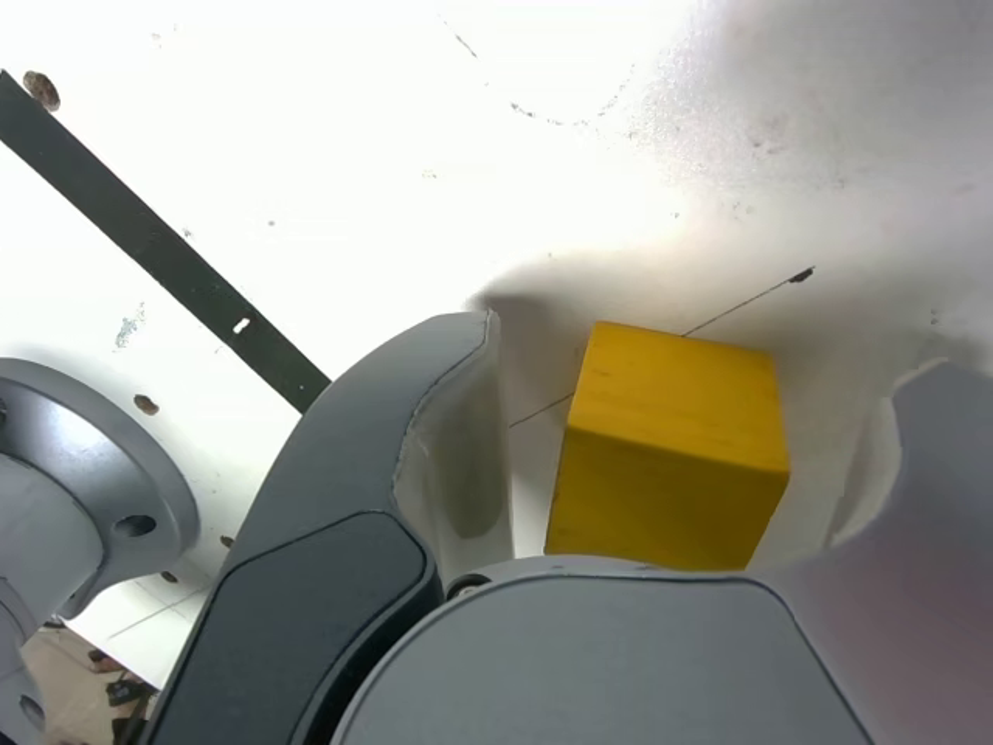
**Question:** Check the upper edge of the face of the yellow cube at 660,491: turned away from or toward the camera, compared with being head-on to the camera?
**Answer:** Toward the camera.

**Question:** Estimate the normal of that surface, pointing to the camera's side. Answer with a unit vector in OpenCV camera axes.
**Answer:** x=-0.27, y=0.49, z=-0.83

